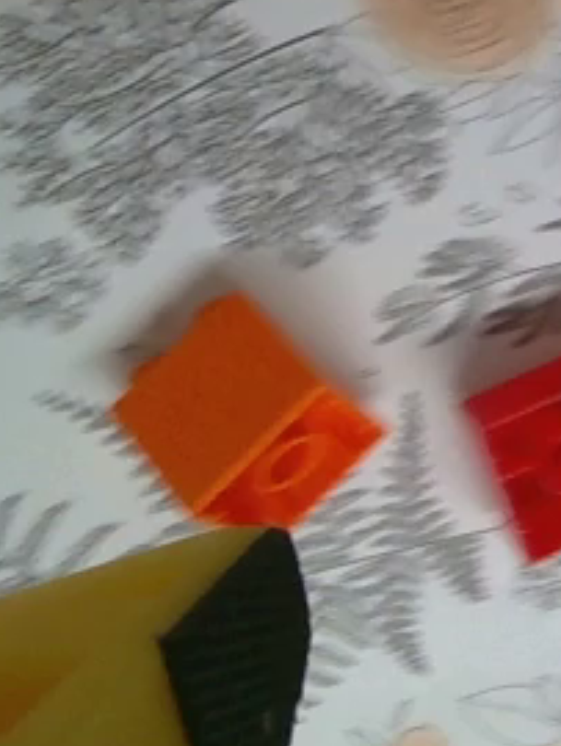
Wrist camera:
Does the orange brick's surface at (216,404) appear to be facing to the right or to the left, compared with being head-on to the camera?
left

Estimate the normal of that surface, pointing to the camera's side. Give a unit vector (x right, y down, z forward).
[-0.49, -0.33, -0.81]

